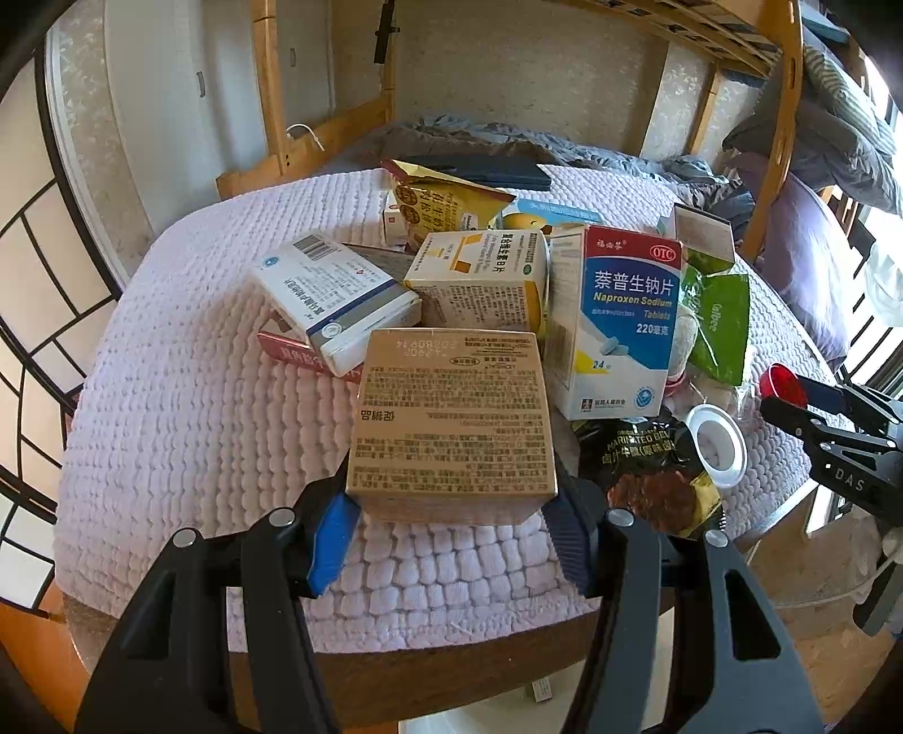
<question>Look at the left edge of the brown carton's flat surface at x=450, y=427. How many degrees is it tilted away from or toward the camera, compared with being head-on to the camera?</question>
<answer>2 degrees toward.</answer>
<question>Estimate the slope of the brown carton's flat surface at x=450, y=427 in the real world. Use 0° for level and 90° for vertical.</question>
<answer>3 degrees.</answer>
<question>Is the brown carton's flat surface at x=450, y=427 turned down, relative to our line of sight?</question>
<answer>No.</answer>
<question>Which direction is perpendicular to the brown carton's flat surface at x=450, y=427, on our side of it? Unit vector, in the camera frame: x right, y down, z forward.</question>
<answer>[0.03, -0.56, -0.83]</answer>
